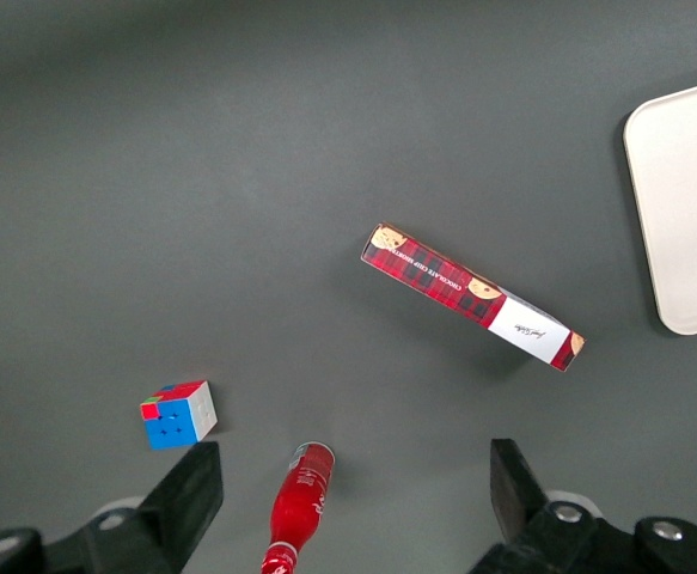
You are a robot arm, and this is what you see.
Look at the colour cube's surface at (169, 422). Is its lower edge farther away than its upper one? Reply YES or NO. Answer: YES
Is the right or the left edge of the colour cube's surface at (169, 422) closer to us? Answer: right
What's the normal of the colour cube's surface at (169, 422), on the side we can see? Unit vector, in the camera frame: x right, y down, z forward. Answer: x=-0.10, y=0.13, z=-0.99
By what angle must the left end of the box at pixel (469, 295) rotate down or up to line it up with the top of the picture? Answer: turn it down by 30 degrees
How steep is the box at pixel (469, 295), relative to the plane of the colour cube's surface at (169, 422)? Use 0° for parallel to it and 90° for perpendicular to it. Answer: 1 degree
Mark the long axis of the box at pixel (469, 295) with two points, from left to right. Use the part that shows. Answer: (369, 237) and (576, 356)
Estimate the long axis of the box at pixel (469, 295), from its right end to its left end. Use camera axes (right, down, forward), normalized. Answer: x=-0.87, y=-0.50, z=0.04
